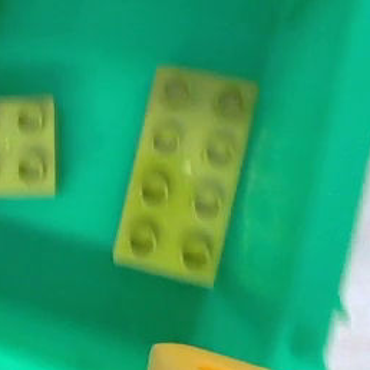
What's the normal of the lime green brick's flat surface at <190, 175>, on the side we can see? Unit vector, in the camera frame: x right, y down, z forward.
x=0.11, y=0.00, z=-0.99
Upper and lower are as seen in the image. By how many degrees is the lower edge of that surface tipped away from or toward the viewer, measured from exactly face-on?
toward by 1°
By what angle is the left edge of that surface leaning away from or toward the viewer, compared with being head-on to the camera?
toward by 7°
